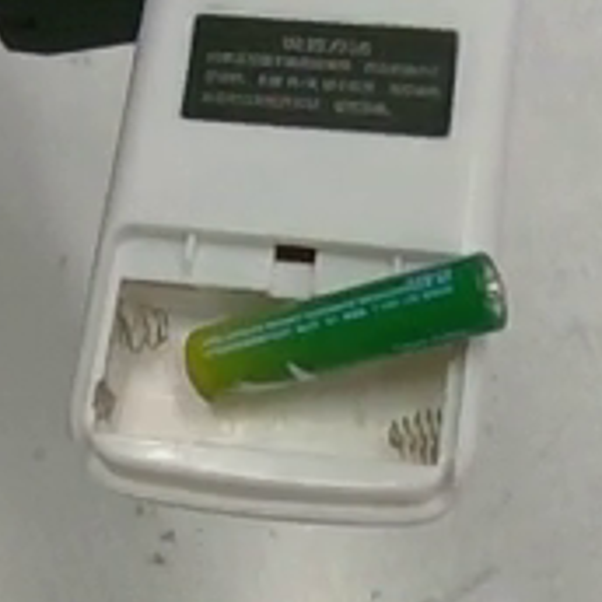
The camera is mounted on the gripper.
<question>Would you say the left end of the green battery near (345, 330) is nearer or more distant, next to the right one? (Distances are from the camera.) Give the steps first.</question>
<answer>Ends: left (186, 368); right (504, 292)
Axis, right to left (right, down, forward): (-0.93, 0.23, 0.27)
Result: More distant</answer>
